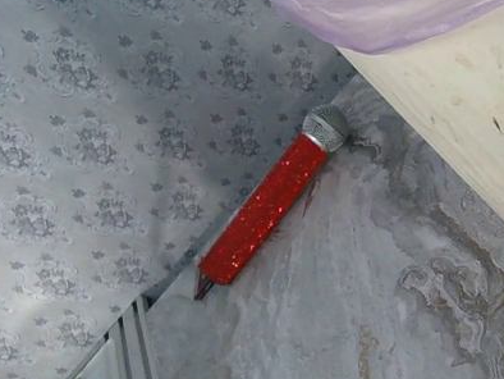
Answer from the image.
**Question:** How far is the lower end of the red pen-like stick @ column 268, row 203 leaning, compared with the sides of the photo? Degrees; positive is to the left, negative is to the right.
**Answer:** 36

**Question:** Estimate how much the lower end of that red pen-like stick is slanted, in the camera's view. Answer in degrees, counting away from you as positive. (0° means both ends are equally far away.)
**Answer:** 9

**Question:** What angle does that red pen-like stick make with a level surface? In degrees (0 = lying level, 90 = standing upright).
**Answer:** 5°

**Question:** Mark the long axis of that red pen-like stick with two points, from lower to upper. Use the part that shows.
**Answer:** column 198, row 300 and column 338, row 109

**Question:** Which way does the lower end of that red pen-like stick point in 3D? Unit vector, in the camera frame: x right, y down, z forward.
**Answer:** [-0.58, 0.80, 0.14]

